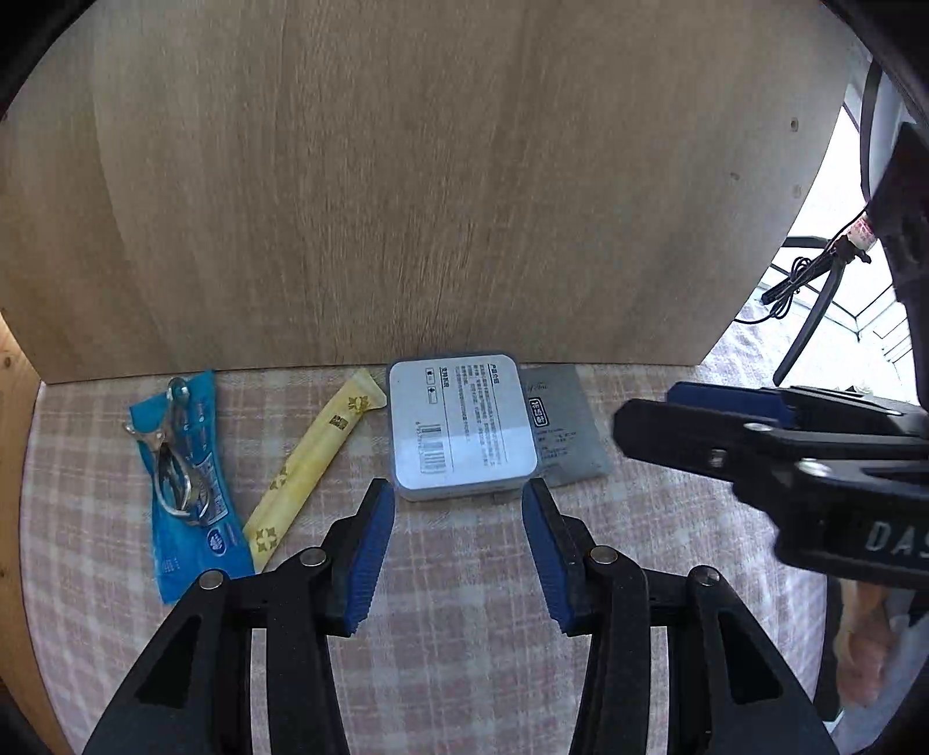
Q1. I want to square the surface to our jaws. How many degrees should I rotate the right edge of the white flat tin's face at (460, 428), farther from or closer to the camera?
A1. turn it 7 degrees closer to the camera

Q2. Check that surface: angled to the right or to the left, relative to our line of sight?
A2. right

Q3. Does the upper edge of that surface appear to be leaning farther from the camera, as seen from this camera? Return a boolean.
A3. true

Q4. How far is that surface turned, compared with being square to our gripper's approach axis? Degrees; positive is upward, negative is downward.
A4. 42

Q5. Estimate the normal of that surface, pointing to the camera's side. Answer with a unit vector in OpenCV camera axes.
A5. (0.15, -0.48, -0.86)

